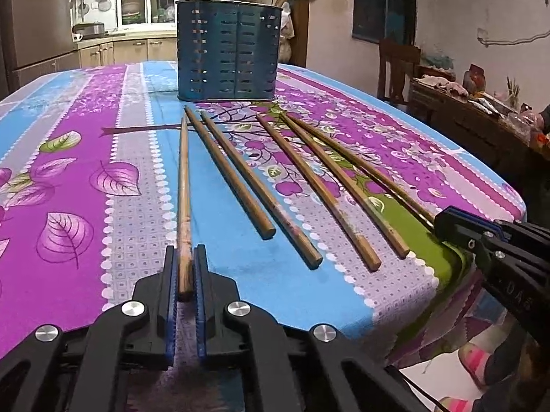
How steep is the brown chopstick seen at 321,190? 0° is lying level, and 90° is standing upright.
0 degrees
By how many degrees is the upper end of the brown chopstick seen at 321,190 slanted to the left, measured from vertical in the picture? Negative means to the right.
37
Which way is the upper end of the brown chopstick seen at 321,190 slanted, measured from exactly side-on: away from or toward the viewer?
away
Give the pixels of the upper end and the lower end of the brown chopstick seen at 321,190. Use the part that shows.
258,114 and 376,270
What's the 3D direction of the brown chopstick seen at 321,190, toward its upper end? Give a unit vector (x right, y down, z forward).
x=-0.32, y=-0.60, z=0.73
